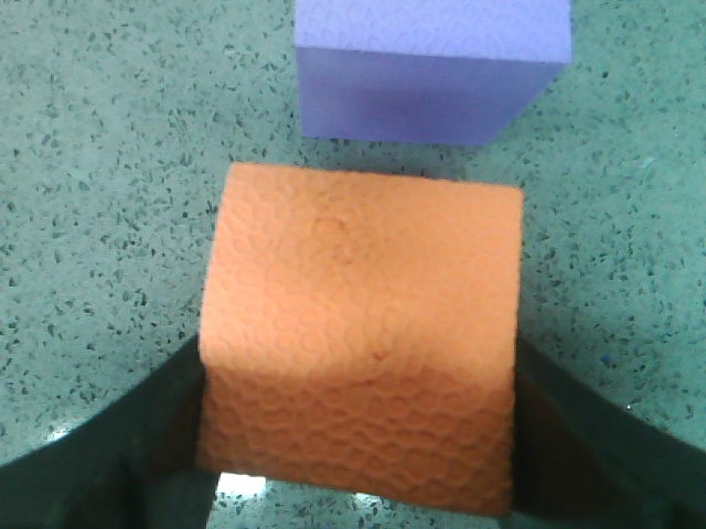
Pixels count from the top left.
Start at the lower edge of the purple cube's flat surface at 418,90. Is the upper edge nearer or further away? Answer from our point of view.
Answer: Nearer.
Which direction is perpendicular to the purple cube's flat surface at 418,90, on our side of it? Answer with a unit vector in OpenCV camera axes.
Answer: (-0.05, 0.99, -0.10)
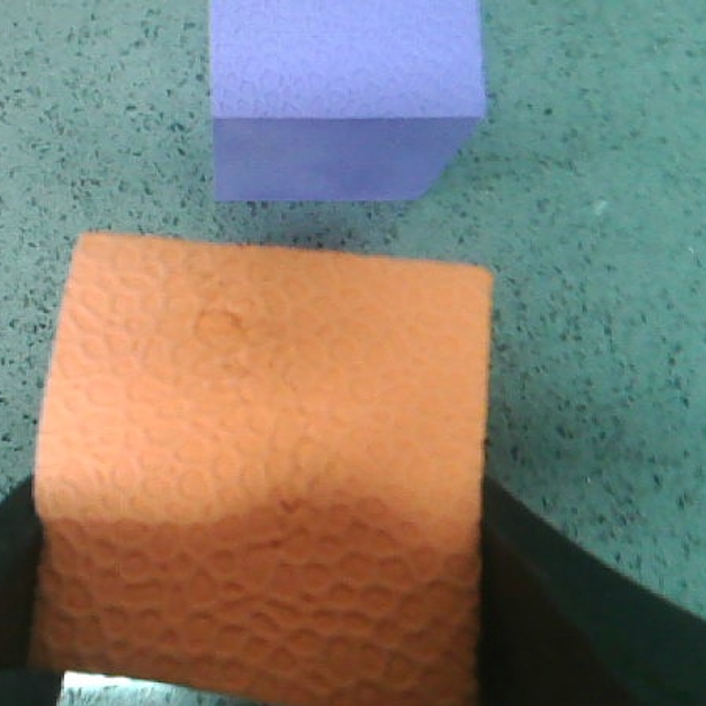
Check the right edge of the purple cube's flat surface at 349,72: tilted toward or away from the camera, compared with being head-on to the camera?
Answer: Away.
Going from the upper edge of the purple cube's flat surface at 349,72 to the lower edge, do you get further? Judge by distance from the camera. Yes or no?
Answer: No.
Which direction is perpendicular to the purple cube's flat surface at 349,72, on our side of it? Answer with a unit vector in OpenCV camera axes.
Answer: (0.14, -0.10, -0.98)
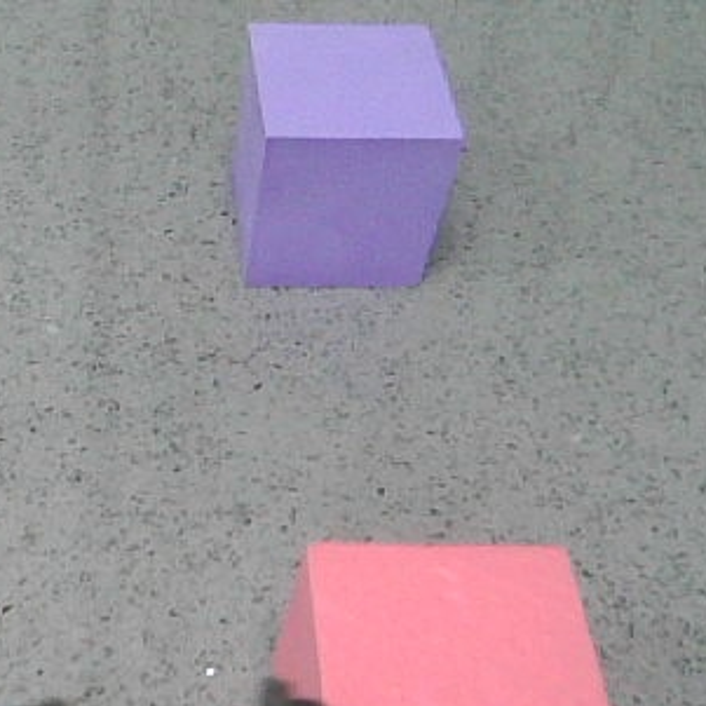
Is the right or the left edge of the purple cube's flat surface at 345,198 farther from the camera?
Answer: Right.
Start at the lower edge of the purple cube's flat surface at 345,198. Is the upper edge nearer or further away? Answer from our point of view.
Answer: Nearer.
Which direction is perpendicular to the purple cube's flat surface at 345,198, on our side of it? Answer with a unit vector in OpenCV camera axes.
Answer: (0.13, 0.72, -0.68)
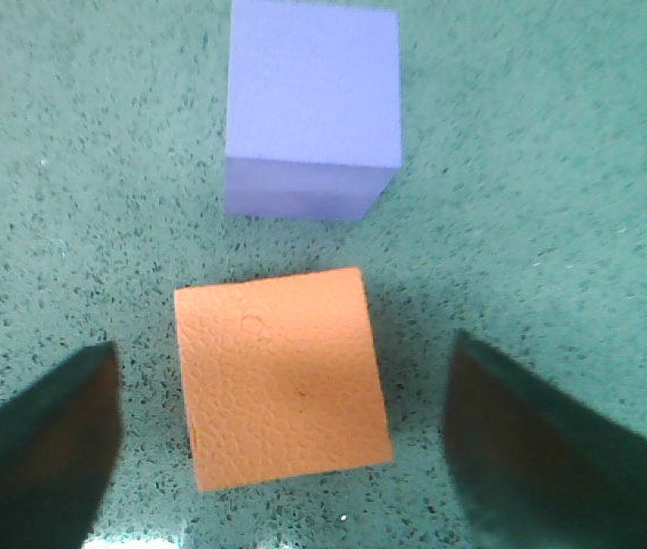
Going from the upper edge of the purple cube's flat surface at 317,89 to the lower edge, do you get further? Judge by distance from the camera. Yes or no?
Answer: No.
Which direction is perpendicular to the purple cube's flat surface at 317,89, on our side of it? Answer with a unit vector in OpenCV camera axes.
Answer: (0.15, -0.20, -0.97)
